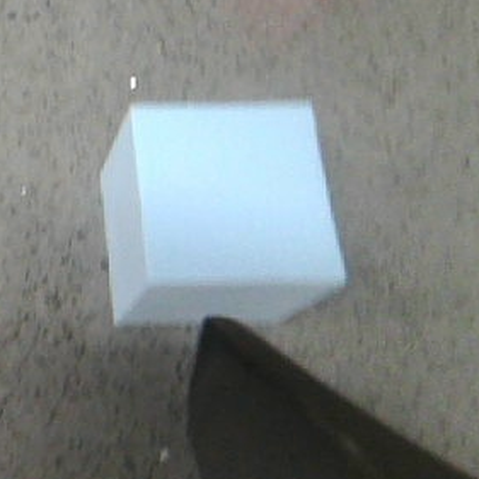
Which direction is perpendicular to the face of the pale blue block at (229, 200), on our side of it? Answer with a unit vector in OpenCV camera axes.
[0.30, -0.29, -0.91]
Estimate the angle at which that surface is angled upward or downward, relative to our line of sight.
Up by 20 degrees.
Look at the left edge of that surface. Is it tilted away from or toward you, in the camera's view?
Toward.
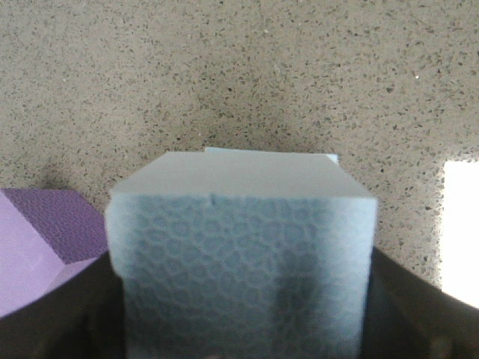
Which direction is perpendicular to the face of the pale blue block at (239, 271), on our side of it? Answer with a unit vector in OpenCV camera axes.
[0.00, 0.23, -0.97]
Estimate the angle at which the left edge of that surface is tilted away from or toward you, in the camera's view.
0 degrees.
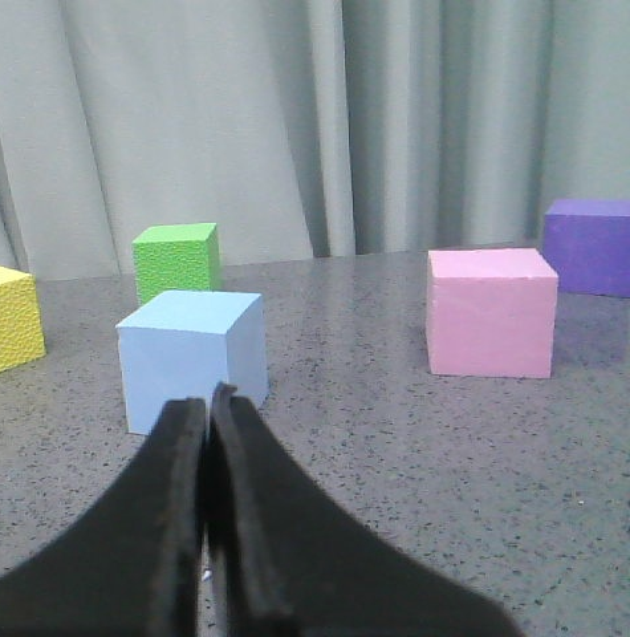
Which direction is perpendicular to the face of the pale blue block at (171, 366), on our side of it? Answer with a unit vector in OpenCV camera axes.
[-0.22, 0.32, -0.92]
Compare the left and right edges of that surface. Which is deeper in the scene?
Left.
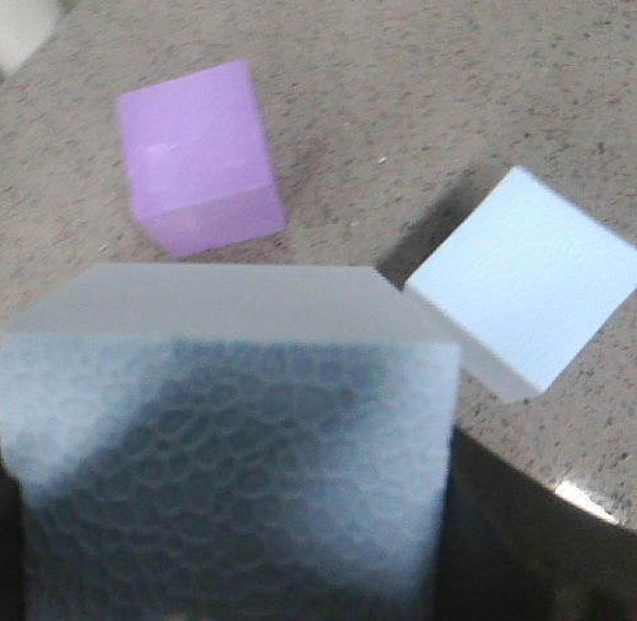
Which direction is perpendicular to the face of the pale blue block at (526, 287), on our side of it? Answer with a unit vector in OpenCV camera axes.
[-0.06, -0.22, -0.97]
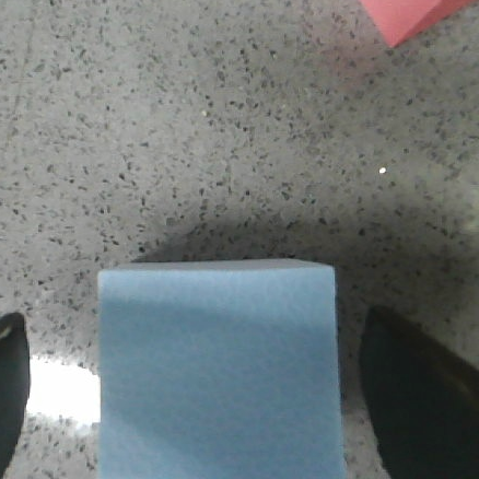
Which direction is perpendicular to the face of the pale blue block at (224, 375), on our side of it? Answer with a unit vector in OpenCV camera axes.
[0.09, -0.04, -1.00]
